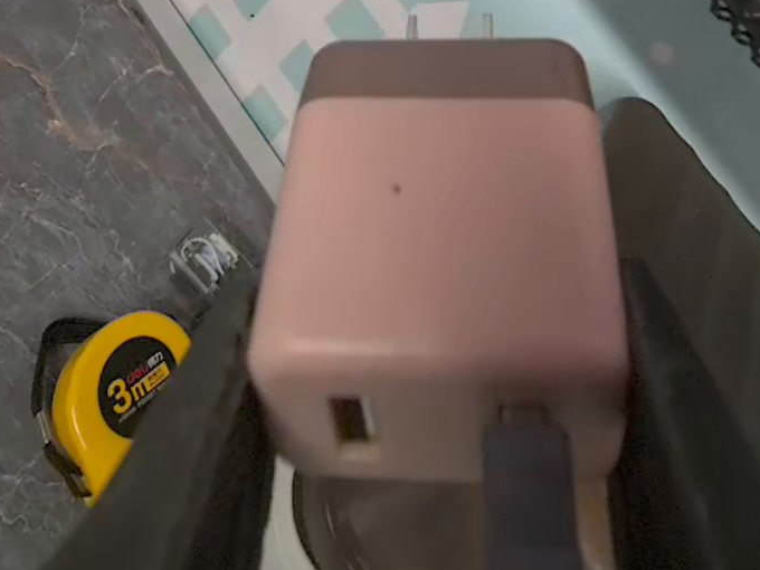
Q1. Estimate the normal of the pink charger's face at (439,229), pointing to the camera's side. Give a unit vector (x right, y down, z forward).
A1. x=-0.12, y=-0.44, z=-0.89

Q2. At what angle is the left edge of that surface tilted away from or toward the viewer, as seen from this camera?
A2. 4 deg away from the viewer

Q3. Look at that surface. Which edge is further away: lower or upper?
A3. the upper edge

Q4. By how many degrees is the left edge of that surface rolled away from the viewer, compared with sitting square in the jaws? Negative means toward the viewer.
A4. 5

